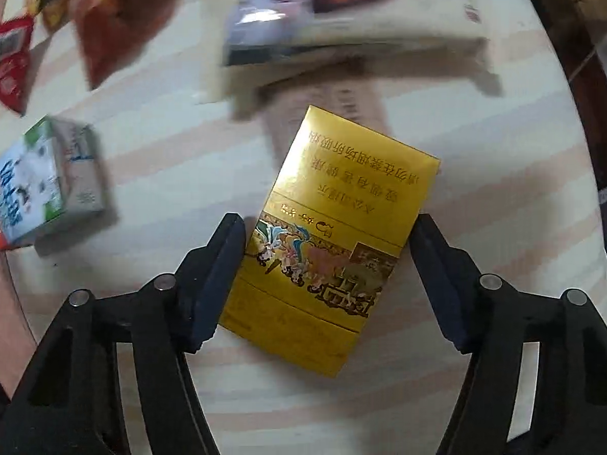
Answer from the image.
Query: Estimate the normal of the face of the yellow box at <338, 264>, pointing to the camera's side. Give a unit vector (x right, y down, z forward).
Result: [-0.15, 0.10, -0.98]
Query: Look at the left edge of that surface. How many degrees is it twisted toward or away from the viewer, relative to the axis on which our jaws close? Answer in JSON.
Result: {"direction": "away", "degrees": 5}
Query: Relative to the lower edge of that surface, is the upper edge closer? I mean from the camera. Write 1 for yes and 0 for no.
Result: 1
